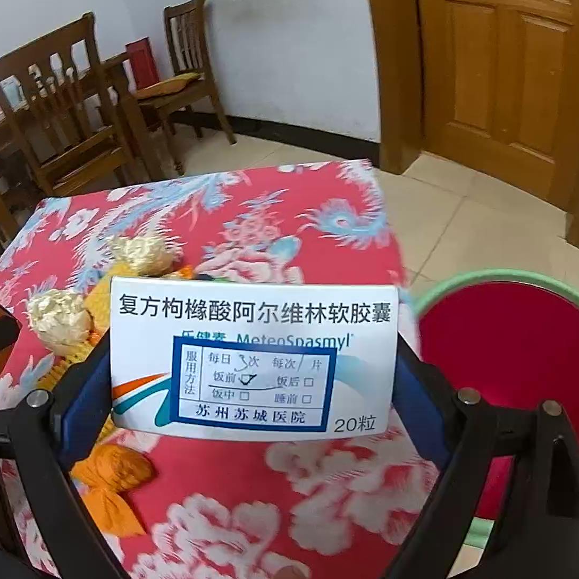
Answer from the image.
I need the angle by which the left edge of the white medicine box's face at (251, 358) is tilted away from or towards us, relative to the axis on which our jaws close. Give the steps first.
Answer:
Normal (right, down, forward): (0.12, -0.06, -0.99)
Line between the fingertips: (0.99, -0.01, 0.11)
Result: Towards us by 1 degree.
